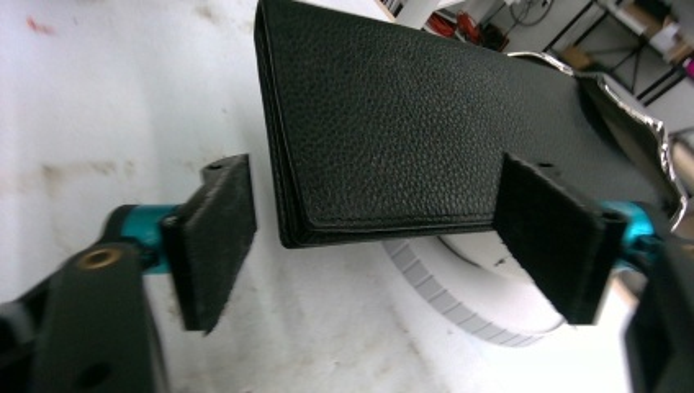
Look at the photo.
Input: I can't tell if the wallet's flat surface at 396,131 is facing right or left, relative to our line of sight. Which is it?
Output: Right.
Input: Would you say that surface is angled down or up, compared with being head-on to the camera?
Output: Up.
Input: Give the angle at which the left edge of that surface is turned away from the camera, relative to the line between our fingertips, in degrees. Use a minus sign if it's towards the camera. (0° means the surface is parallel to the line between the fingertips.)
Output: -20
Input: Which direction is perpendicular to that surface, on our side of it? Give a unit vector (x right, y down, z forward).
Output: [0.35, -0.50, -0.79]
